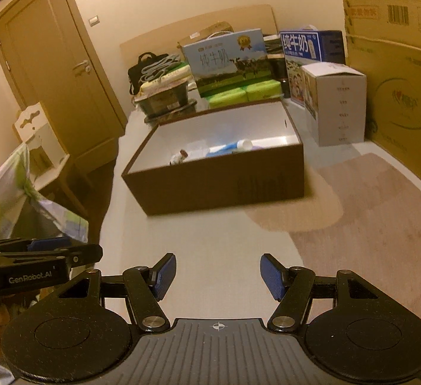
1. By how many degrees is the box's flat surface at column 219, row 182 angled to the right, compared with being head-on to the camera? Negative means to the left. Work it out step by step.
Normal (right, down, forward): x=-0.11, y=0.67, z=-0.73
Result: -6
